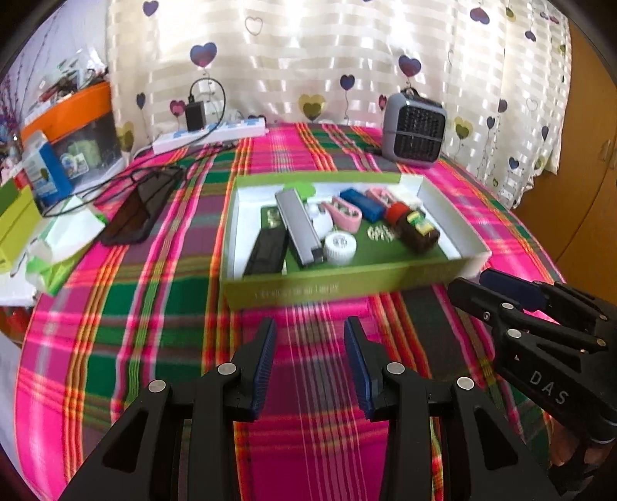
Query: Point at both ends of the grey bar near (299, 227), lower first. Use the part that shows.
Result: (313, 265) and (284, 188)
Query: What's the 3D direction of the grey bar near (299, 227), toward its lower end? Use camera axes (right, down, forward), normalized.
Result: (0.32, 0.88, -0.36)
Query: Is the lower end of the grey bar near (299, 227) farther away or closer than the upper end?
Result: Closer
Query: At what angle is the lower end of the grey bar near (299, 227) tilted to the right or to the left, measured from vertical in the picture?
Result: 20 deg to the right
